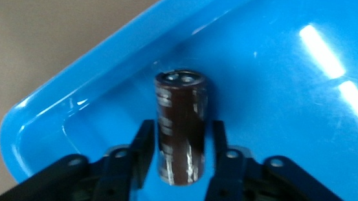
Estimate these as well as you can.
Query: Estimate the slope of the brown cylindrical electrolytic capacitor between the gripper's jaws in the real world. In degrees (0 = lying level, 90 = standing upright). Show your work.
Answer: Ends: upper (178, 70); lower (183, 185)
Axis, lower to upper (right, down, forward): x=-0.05, y=-0.91, z=-0.41
Up: x=-0.23, y=0.39, z=-0.89
Result: 1 degree
